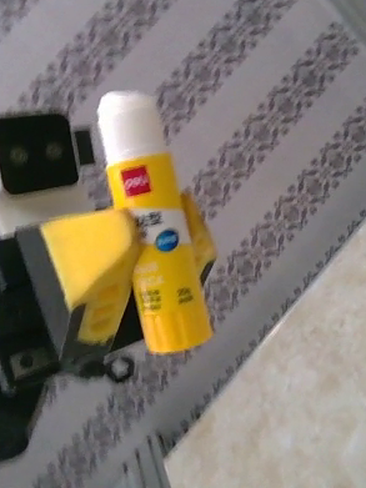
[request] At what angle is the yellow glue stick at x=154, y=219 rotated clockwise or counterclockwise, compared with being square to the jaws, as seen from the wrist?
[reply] 14° CCW
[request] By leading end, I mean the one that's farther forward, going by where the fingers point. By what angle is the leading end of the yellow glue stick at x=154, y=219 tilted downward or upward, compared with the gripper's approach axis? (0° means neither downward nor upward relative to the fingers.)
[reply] 63° up
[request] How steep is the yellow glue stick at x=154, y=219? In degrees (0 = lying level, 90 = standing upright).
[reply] 51°
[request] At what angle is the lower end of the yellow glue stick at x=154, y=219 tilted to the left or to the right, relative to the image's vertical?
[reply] 12° right
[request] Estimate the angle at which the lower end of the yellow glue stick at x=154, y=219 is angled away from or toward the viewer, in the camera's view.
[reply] 0°
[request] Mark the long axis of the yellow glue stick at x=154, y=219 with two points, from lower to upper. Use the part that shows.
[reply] x=183, y=350 and x=125, y=89
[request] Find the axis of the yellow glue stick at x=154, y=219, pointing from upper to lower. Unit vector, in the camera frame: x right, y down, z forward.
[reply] [0.22, 0.97, 0.06]
